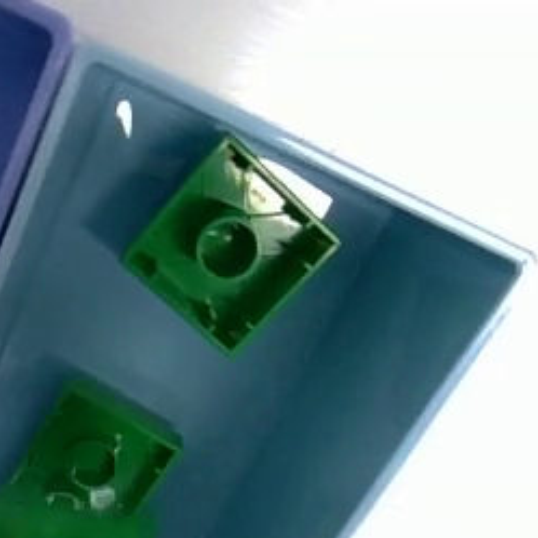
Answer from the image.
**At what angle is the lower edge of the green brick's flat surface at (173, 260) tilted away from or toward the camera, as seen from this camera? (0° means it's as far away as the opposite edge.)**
away from the camera by 11°

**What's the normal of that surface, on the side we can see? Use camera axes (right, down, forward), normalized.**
[-0.09, 0.19, -0.98]

